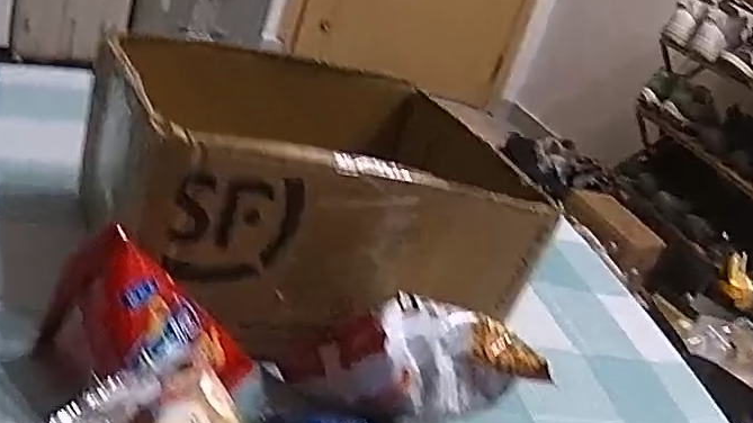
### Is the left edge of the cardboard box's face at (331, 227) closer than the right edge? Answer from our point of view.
yes

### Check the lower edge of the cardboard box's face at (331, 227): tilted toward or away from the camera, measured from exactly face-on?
away

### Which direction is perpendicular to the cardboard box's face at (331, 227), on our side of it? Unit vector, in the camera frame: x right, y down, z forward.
[0.38, 0.48, -0.79]

